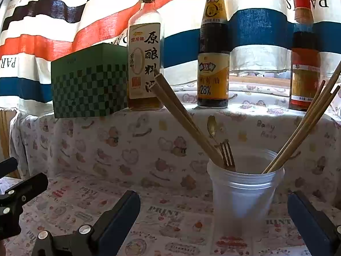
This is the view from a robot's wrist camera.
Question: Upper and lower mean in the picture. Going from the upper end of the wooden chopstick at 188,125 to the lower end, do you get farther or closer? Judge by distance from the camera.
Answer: Farther

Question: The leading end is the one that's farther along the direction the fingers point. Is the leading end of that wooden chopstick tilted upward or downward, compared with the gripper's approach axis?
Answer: Down

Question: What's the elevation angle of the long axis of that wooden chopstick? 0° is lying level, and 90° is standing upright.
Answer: 49°

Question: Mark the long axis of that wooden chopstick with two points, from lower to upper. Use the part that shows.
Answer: 224,167 and 153,84

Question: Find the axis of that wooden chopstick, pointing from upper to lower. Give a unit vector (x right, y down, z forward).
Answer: [0.63, 0.66, 0.41]

